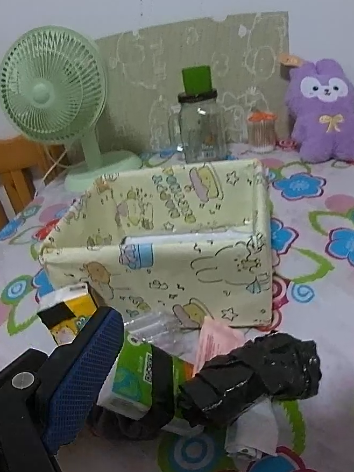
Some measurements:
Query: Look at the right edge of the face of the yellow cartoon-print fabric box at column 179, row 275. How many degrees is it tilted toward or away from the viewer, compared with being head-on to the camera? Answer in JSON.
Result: {"direction": "toward", "degrees": 11}
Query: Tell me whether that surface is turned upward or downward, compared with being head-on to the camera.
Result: Down
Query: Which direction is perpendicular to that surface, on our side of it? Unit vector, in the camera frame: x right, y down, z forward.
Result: [-0.16, 0.57, -0.81]
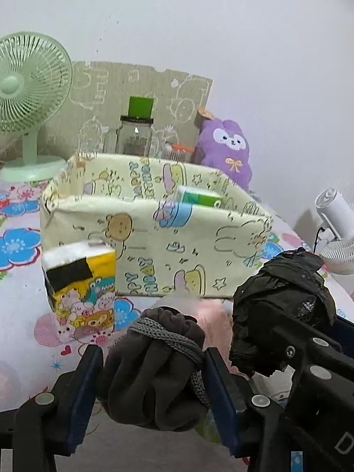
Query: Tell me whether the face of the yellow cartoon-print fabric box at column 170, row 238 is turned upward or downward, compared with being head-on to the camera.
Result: Down
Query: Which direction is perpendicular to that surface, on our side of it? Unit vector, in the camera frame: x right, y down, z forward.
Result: [0.21, 0.53, -0.82]
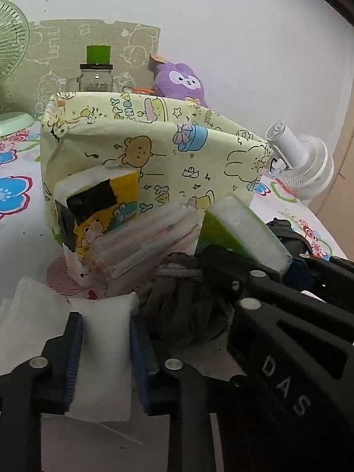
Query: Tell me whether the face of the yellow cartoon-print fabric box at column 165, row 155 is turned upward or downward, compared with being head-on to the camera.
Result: Down
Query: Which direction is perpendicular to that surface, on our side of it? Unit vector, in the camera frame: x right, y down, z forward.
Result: [0.40, 0.70, -0.60]
